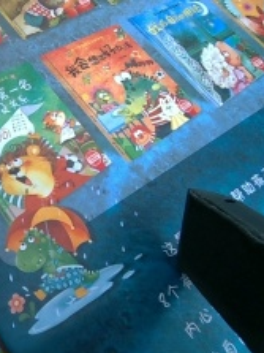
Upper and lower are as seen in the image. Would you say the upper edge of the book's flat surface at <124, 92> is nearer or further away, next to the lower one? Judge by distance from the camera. further away
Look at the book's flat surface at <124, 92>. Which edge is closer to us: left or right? the left edge
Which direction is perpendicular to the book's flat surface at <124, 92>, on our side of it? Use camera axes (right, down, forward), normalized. [0.39, -0.43, -0.81]
